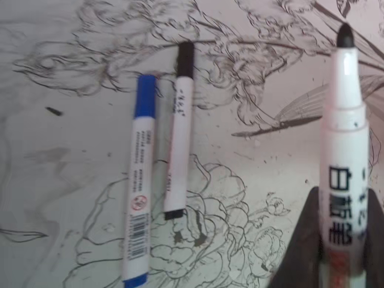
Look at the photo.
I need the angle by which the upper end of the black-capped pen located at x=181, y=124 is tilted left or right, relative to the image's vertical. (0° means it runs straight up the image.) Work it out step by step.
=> Ends: upper x=187, y=41; lower x=175, y=218
Result: 4° right
